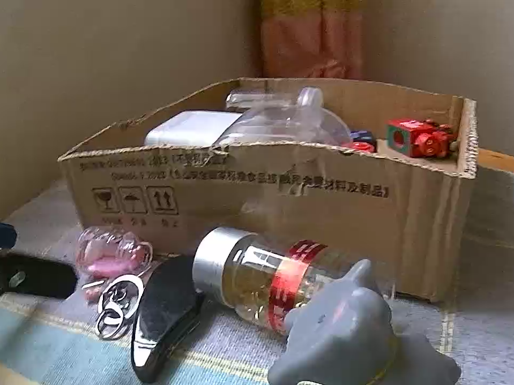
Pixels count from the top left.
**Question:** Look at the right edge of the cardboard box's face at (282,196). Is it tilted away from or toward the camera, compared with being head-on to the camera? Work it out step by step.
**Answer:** Normal (right, down, forward): (-0.42, 0.39, -0.82)
Result: Toward the camera.

